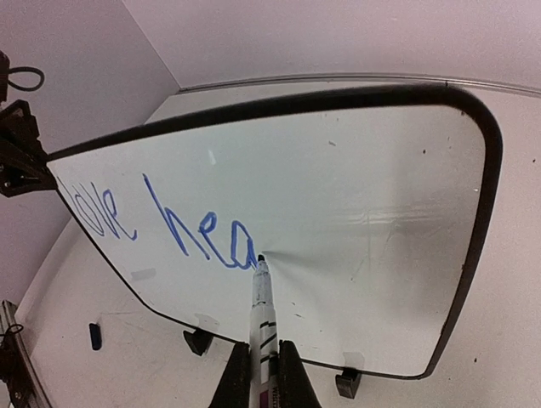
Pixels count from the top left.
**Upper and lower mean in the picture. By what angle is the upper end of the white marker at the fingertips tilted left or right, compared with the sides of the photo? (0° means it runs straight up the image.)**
Left by 1°

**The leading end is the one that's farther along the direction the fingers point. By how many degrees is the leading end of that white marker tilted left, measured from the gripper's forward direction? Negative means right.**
1

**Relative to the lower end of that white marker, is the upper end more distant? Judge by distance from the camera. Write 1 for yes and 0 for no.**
1

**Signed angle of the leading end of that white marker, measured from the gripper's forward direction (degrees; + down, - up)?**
5

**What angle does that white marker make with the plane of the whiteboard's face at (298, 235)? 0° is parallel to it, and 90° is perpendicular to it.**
58°

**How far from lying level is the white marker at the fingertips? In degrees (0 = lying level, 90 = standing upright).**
27°

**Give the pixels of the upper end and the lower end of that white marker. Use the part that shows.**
(262, 255) and (265, 407)

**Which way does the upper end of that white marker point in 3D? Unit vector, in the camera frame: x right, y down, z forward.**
[-0.04, -0.36, 0.93]

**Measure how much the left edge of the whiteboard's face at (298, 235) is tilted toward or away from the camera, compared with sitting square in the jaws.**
Away from the camera by 24°

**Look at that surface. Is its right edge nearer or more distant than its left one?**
Nearer

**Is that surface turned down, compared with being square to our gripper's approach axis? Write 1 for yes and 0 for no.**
1

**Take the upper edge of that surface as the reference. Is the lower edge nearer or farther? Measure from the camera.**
Farther

